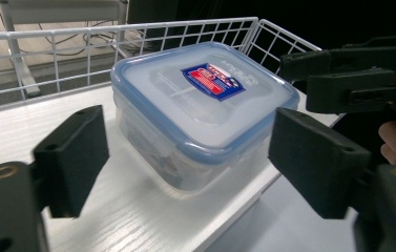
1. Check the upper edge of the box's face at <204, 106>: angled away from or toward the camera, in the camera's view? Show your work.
Normal (right, down, forward): x=0.28, y=-0.67, z=-0.69
Result: Away.
